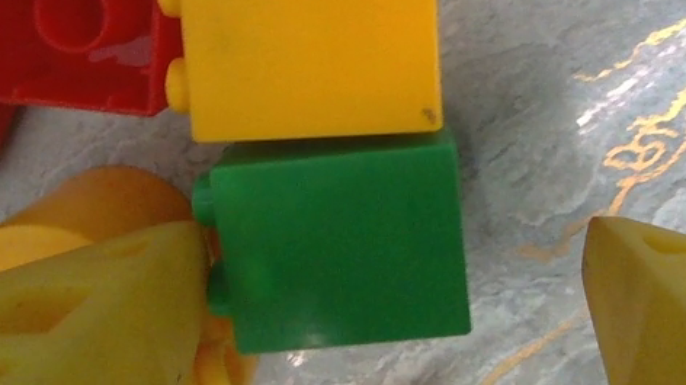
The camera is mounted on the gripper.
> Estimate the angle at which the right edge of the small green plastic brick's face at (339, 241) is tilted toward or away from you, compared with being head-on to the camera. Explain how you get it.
Normal (right, down, forward): (-0.09, 0.37, -0.92)
Result: 6° toward
